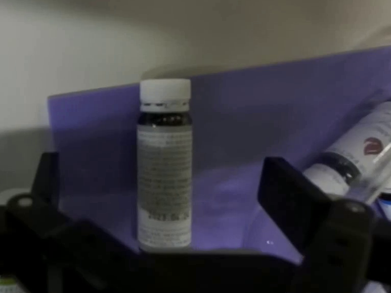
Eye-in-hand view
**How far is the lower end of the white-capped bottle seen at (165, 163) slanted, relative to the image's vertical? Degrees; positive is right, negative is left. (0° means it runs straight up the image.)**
0

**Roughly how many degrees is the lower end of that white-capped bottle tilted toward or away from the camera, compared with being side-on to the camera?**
away from the camera by 12°

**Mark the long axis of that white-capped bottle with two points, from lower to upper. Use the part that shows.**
(164, 251) and (165, 78)

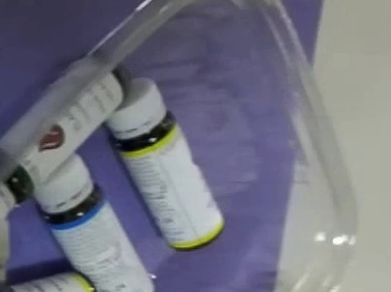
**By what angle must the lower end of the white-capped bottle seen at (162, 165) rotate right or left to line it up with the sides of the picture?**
turn it left by 26°

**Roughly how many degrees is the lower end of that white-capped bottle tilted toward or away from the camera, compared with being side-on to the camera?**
away from the camera by 32°

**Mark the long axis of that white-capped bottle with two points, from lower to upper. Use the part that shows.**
(202, 246) and (123, 85)

